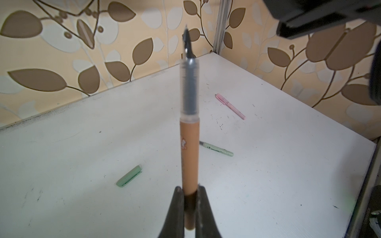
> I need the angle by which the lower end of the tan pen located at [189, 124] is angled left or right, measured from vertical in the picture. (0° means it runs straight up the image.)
0°
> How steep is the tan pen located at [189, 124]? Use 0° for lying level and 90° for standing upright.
57°
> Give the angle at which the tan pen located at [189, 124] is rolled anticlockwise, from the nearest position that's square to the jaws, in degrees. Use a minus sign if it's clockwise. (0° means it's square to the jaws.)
0
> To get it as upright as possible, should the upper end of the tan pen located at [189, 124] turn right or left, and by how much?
turn it 4° right
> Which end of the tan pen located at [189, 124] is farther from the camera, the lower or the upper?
lower
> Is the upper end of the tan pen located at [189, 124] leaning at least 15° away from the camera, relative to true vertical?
yes
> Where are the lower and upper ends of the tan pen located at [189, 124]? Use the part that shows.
[189, 229] and [189, 26]
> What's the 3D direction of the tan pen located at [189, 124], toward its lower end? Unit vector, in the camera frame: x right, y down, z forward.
(0.00, 0.96, 0.27)
